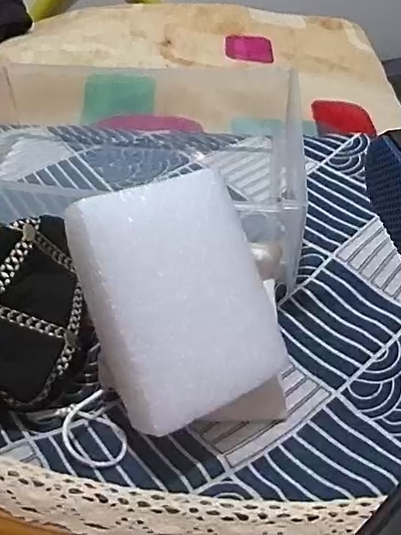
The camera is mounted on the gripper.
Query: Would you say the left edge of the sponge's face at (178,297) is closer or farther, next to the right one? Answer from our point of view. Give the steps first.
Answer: Normal (right, down, forward): [0.47, -0.13, -0.88]
Result: Closer
